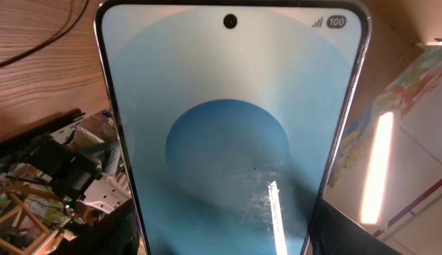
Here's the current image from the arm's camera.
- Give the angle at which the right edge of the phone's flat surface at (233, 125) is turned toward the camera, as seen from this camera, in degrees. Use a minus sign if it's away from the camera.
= 1
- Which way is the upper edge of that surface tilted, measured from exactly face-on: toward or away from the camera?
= Toward.
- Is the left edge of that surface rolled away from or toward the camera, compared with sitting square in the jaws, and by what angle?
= 2° away.
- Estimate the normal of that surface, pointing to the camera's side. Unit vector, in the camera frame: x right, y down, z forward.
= (-0.07, 0.40, -0.91)
